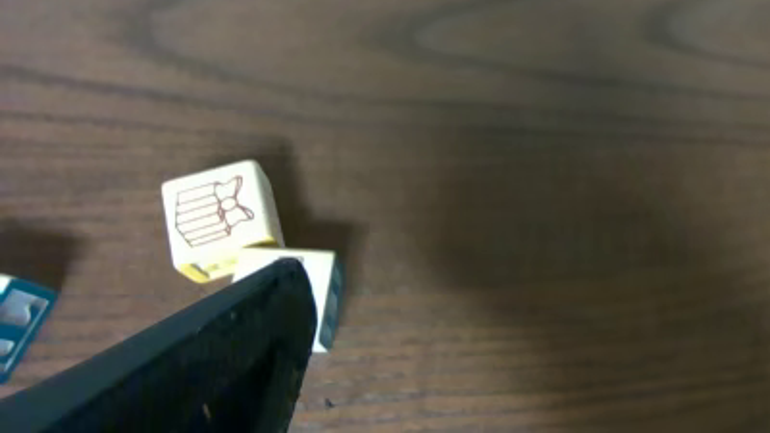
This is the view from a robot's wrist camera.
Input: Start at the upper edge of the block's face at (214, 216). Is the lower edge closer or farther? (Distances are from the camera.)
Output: Closer
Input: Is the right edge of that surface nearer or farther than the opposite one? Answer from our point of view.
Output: Nearer
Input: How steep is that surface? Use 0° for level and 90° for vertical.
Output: 5 degrees
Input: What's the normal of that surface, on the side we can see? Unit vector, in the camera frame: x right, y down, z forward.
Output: (-0.09, -0.36, -0.93)
